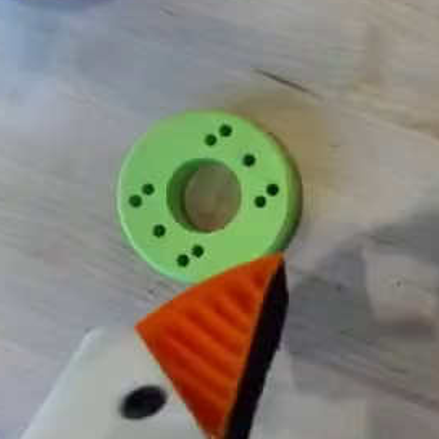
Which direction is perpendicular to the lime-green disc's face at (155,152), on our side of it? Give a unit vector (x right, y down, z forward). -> (-0.30, -0.06, -0.95)
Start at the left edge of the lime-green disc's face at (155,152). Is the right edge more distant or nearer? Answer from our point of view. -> Nearer.
